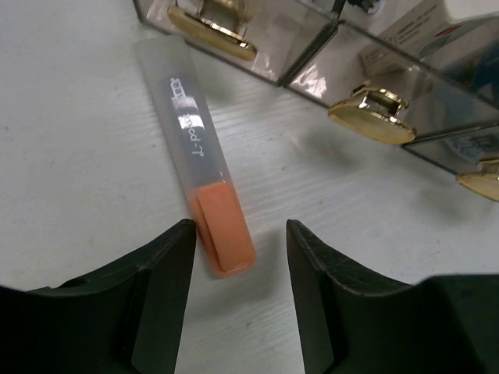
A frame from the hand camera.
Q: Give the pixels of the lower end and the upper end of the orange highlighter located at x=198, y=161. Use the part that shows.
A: x=238, y=273 and x=155, y=36
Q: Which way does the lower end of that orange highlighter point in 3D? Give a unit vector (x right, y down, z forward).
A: x=0.33, y=0.94, z=-0.04
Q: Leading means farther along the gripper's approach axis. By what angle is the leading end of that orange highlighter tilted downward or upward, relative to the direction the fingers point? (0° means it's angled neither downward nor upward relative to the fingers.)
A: 38° up
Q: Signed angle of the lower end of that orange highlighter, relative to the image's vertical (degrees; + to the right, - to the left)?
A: 19
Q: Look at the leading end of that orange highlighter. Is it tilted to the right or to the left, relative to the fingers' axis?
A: left
